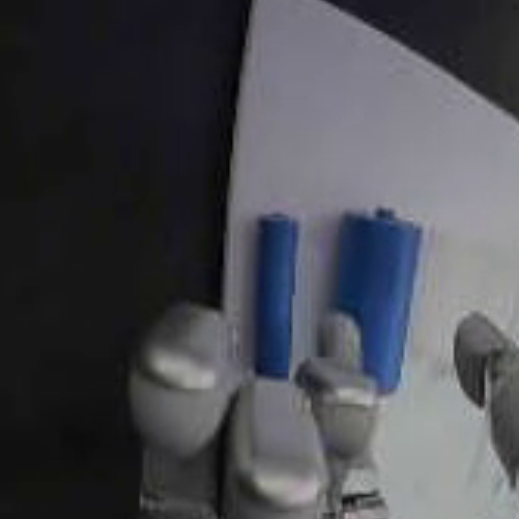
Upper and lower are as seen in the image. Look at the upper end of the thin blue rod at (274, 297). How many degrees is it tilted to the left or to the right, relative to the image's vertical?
Right by 3°.
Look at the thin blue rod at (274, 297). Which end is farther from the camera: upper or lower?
Lower.
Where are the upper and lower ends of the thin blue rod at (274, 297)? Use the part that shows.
(279, 213) and (271, 380)
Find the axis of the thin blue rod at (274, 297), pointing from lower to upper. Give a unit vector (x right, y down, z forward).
[0.05, -0.98, -0.17]
